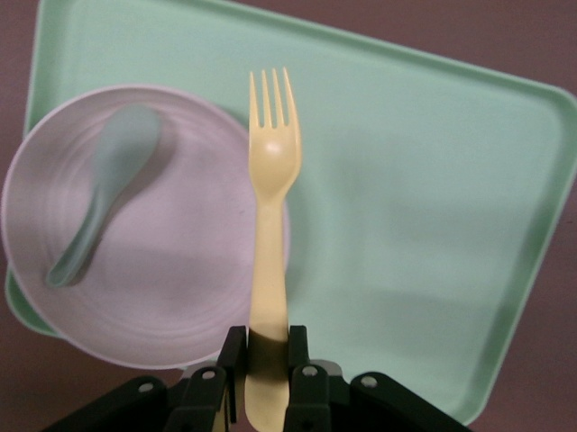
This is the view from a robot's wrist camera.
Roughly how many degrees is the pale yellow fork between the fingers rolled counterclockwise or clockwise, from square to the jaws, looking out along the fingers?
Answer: CW by 2 degrees
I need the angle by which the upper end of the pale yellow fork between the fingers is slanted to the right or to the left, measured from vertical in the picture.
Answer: right by 1 degree
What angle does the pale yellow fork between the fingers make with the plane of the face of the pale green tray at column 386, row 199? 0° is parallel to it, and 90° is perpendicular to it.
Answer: 13 degrees
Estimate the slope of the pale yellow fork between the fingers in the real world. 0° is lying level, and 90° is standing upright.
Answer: 12 degrees
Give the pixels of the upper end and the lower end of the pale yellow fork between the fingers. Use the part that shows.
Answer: column 274, row 68 and column 267, row 431
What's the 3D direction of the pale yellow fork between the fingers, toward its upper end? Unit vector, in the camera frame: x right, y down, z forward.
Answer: (0.02, -1.00, 0.06)
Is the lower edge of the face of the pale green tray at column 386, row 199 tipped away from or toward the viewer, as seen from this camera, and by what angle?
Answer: away by 7 degrees
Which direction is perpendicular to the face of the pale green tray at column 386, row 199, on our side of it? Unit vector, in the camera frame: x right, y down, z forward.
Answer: (-0.04, 0.16, -0.99)
